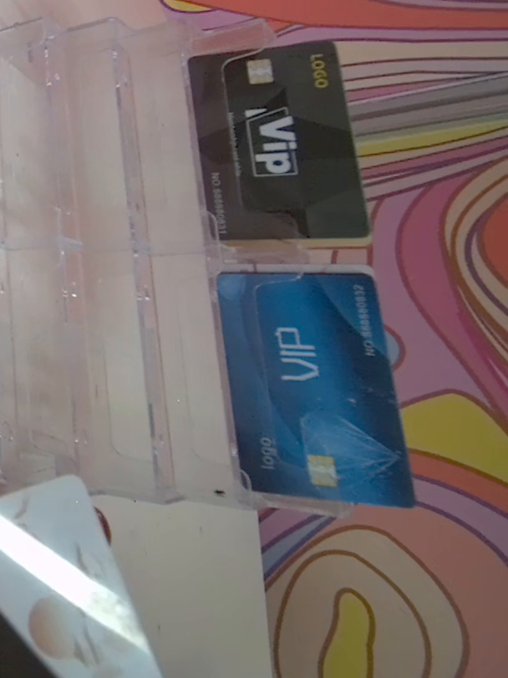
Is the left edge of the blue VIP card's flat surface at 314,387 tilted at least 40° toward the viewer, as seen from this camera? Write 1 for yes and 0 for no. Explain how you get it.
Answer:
Normal (right, down, forward): (0.32, -0.06, -0.94)
Result: 0
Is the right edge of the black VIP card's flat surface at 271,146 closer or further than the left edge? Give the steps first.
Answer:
Normal (right, down, forward): (0.32, -0.03, -0.95)
Result: Further.
